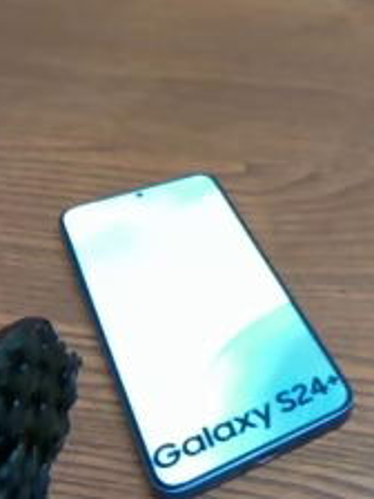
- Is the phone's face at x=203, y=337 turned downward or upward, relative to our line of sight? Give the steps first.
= Normal (right, down, forward): [-0.07, -0.74, -0.67]
Result: upward
